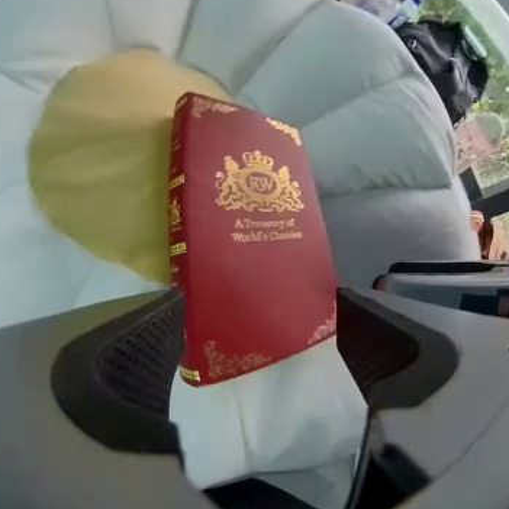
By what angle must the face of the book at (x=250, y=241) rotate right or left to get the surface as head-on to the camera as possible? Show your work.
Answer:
Normal (right, down, forward): (0.51, -0.12, -0.85)
Result: Turn it 30° left.
